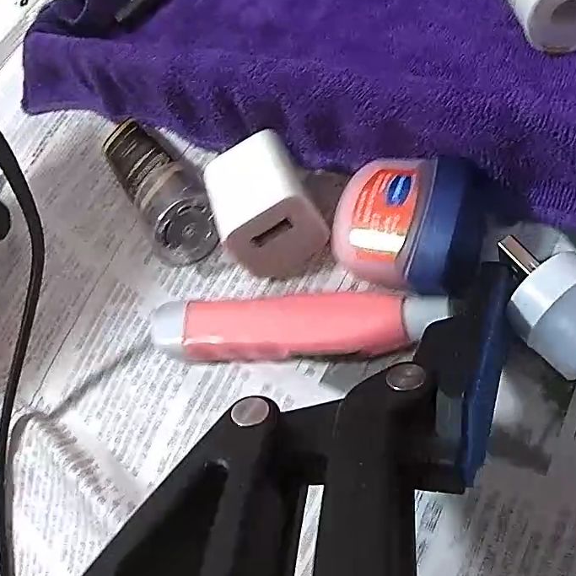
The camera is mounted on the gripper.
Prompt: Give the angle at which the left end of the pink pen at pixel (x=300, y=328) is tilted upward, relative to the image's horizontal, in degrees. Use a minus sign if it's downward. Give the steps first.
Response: Ends: left (x=151, y=333); right (x=451, y=314)
Result: -4

